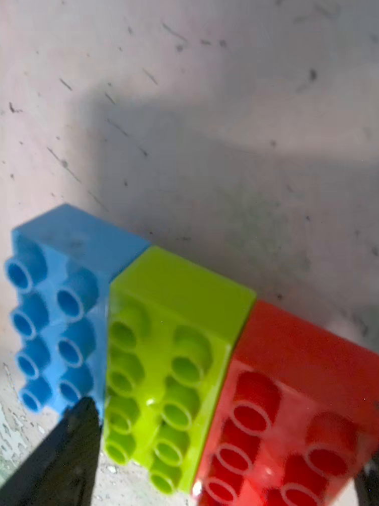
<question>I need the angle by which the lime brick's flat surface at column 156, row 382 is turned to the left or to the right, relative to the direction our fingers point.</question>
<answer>21 degrees to the left</answer>
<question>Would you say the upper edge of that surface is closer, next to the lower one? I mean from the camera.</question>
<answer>Yes</answer>
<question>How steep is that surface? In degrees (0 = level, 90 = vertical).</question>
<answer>6 degrees</answer>
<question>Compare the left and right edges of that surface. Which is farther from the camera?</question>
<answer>The left edge</answer>
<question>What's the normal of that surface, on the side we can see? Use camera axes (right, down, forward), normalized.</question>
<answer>[-0.42, 0.41, -0.81]</answer>
